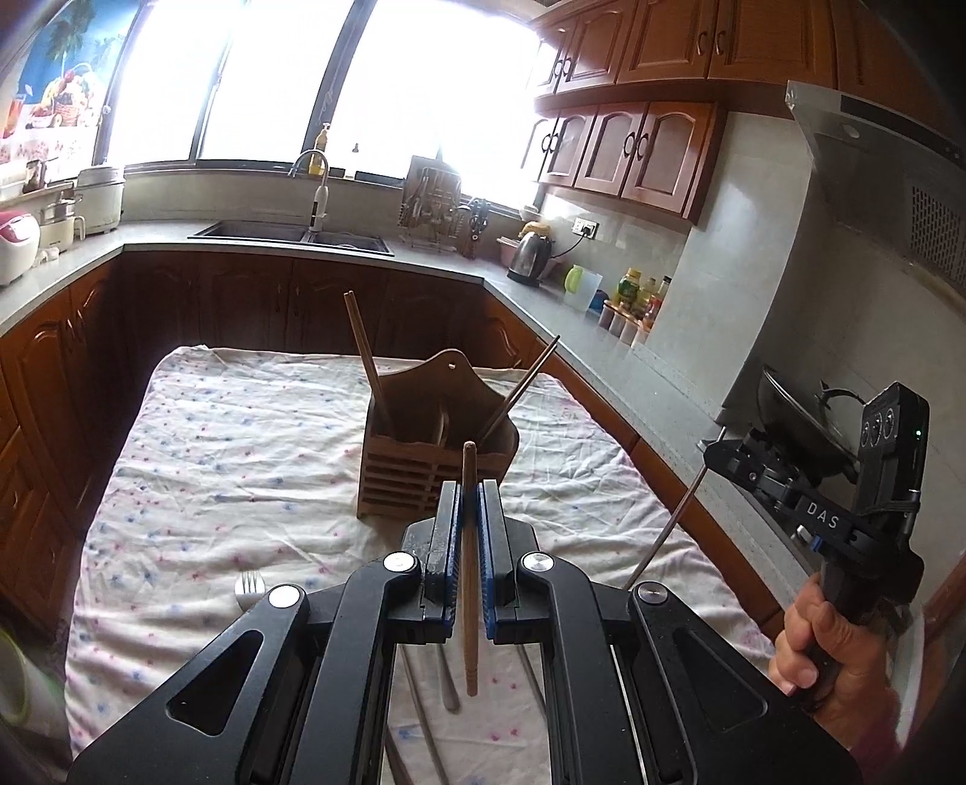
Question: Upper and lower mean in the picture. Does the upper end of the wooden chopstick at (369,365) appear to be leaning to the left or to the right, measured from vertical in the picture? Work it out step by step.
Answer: Ends: upper (347,291); lower (393,438)
Result: left

